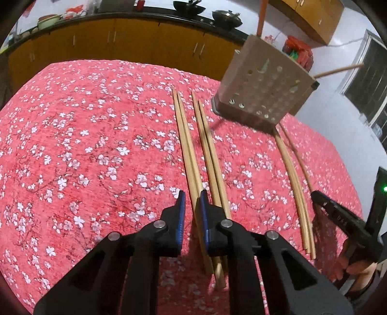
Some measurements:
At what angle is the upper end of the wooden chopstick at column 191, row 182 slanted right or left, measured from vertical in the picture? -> 10° left
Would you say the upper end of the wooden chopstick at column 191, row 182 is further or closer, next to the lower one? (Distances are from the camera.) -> Further
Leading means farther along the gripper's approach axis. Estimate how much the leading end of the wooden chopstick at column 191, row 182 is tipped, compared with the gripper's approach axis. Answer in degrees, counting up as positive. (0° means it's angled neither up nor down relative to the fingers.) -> 40
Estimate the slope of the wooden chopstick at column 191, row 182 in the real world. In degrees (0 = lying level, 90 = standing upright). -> 0°
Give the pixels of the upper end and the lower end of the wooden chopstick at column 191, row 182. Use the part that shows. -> column 174, row 88 and column 209, row 274
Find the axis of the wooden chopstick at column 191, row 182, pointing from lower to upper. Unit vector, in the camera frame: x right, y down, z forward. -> x=-0.17, y=-0.81, z=0.56
